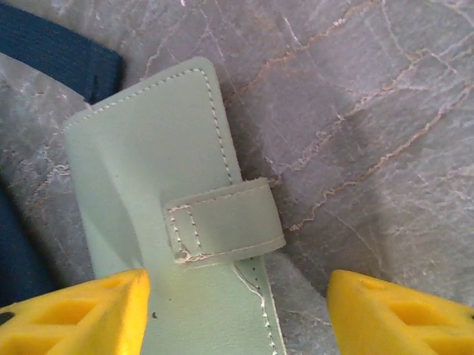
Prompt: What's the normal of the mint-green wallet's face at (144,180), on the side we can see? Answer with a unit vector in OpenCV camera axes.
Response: x=-0.35, y=0.08, z=-0.93

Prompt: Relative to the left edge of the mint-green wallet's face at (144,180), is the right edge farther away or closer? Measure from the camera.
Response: closer

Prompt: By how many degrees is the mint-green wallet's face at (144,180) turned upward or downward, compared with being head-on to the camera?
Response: down by 6 degrees

